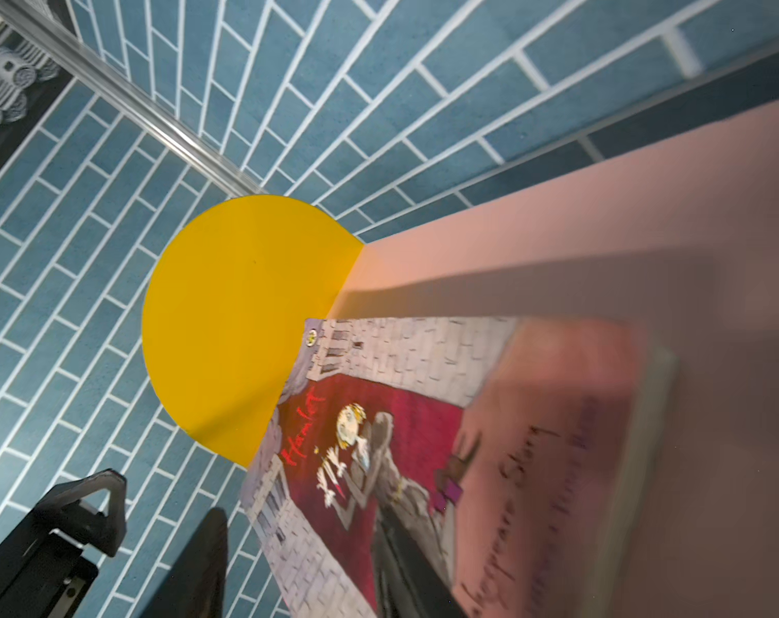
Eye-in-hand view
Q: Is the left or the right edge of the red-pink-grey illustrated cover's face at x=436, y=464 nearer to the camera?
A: Right
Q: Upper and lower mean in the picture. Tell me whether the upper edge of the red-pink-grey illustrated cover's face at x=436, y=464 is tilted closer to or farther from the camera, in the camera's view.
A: Farther
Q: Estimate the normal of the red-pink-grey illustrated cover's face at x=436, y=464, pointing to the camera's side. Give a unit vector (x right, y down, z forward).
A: [-0.72, -0.47, -0.51]
